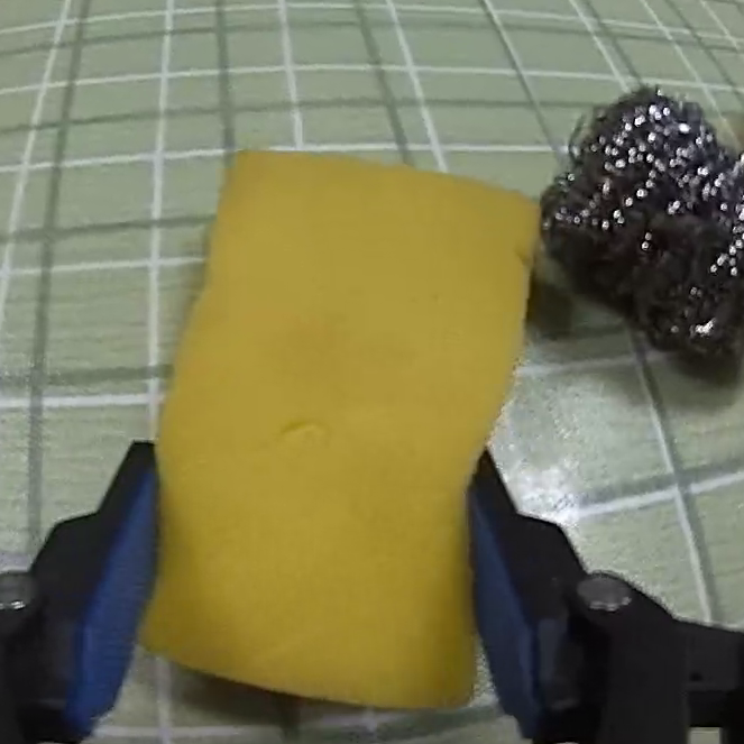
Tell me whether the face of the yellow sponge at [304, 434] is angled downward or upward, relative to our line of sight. Upward
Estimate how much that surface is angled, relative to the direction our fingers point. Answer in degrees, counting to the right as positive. -4
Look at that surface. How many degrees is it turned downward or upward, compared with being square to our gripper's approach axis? Upward by 44 degrees
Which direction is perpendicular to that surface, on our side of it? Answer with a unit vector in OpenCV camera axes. [0.07, -0.37, -0.93]
